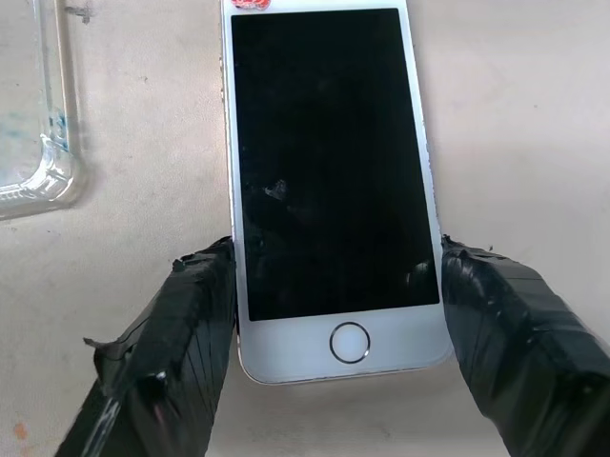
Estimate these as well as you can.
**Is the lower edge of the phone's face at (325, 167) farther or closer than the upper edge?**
Closer

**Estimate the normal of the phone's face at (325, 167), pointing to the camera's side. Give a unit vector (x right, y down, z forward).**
(0.07, -0.13, -0.99)

